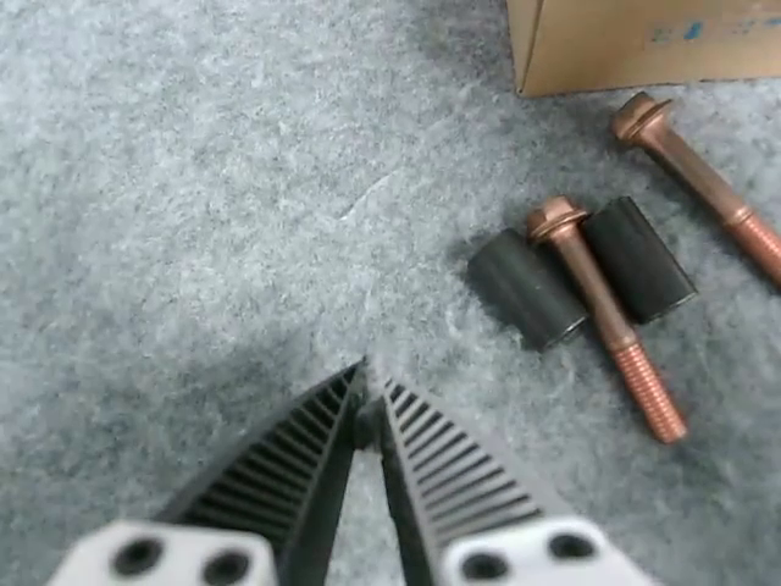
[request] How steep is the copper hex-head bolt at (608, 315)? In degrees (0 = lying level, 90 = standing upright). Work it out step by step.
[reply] Ends: lower (676, 440); upper (546, 201)
Axis, upper to lower (right, down, forward): x=0.42, y=0.89, z=-0.17
Up: x=-0.10, y=-0.27, z=-0.96
Result: 7 degrees
